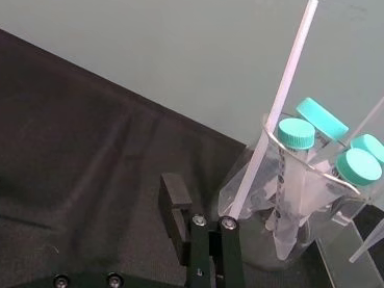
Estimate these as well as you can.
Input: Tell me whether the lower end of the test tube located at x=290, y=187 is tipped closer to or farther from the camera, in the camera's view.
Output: Farther
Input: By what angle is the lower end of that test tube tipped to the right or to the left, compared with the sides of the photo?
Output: Left by 8°
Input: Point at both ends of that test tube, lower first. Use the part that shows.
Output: x=281, y=259 and x=300, y=119
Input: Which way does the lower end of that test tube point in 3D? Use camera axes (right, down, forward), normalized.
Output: [-0.02, 0.77, 0.63]
